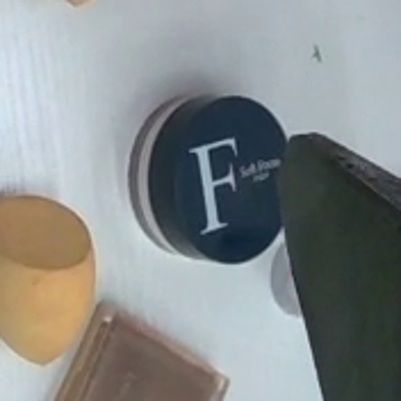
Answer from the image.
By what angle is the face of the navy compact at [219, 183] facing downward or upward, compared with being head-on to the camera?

Down by 4°.

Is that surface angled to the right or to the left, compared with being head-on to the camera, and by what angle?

Right by 43°.

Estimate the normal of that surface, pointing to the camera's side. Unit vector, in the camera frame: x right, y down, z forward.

x=0.67, y=0.06, z=-0.74

